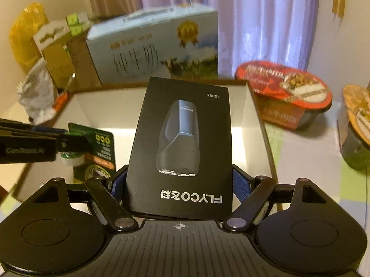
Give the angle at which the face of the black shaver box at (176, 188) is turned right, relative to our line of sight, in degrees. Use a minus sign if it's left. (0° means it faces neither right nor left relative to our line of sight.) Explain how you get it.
Normal (right, down, forward): (0.12, -0.44, -0.89)
Result: 5
